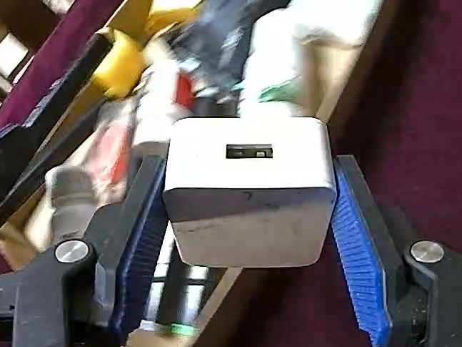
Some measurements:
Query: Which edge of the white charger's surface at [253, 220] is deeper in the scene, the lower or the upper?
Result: Lower.
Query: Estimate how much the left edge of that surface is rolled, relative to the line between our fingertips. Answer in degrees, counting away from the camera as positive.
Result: 0
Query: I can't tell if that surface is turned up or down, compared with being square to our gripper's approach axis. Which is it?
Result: Down.
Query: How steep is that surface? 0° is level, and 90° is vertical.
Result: 76 degrees.
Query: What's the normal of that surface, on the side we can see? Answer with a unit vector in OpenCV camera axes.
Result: [-0.02, 0.74, -0.67]
